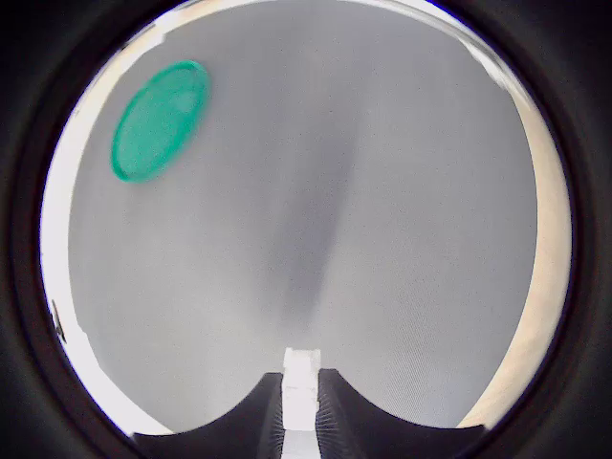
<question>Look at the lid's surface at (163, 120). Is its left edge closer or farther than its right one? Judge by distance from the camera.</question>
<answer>farther</answer>
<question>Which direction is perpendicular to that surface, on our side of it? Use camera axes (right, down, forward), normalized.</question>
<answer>(-0.13, -0.01, -0.99)</answer>
